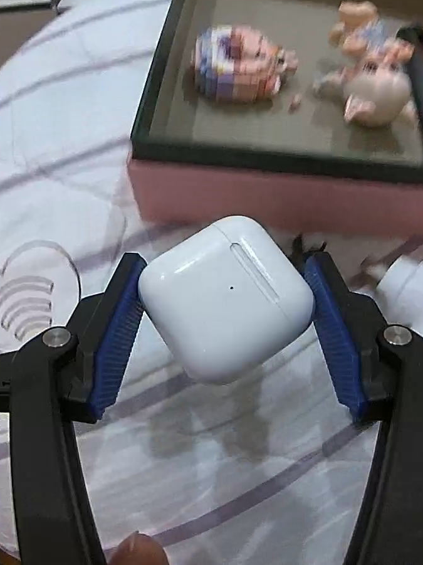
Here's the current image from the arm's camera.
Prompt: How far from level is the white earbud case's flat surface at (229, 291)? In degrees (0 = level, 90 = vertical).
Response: 8°.

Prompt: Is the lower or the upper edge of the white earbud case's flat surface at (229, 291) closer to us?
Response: Lower.

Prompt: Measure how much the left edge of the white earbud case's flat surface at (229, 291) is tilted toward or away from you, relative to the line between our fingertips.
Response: 5° away.

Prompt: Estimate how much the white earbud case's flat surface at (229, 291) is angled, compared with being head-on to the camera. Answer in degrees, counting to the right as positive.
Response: -3

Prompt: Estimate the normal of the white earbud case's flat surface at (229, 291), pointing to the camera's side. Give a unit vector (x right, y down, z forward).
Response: (-0.10, -0.26, -0.96)

